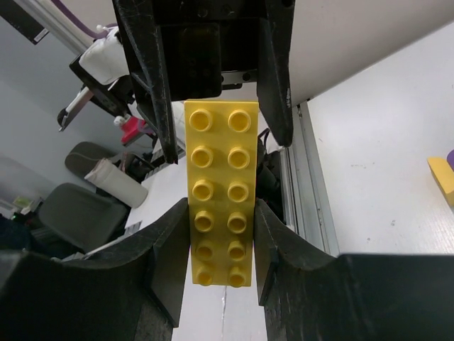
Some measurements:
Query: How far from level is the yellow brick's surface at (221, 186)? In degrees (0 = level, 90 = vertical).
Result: 69 degrees
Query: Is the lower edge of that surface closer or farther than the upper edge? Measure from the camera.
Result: Farther
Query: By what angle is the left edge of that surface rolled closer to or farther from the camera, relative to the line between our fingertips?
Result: 0 degrees
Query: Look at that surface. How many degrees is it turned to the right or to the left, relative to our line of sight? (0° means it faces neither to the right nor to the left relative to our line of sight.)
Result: 3 degrees to the left
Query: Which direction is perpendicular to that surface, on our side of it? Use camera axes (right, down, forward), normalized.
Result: x=-0.03, y=0.28, z=-0.96
